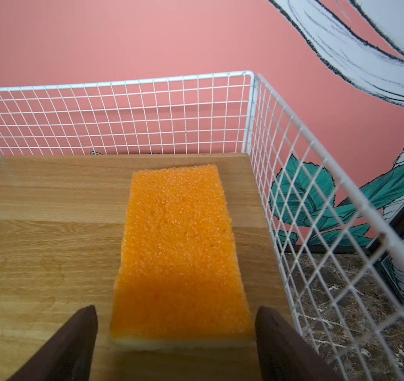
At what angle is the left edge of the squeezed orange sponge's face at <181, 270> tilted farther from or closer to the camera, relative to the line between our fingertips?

5° farther

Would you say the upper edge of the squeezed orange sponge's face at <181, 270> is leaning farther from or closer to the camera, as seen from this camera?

Farther

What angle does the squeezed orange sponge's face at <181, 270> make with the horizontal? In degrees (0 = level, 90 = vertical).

2°

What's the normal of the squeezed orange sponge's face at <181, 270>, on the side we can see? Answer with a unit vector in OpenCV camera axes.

(0.01, -0.74, -0.68)

